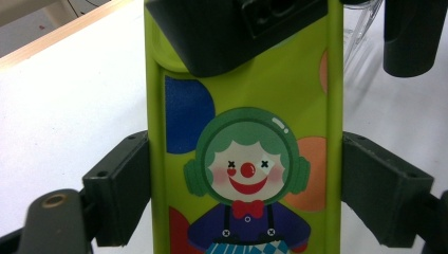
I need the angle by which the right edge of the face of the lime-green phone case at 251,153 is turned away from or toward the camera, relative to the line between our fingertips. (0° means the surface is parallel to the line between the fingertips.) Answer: 0°
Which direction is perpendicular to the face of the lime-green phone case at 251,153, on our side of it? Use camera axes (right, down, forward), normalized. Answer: [0.00, 0.04, -1.00]
